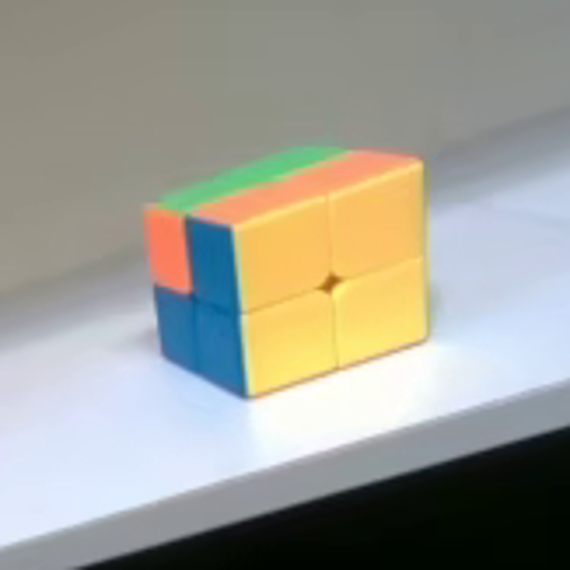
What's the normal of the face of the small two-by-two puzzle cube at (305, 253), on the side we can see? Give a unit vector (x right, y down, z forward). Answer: [0.51, 0.25, -0.82]
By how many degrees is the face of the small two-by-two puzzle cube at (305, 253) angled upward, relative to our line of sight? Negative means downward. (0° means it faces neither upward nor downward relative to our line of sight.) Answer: -16
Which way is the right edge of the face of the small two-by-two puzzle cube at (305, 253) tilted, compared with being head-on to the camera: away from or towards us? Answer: away from us
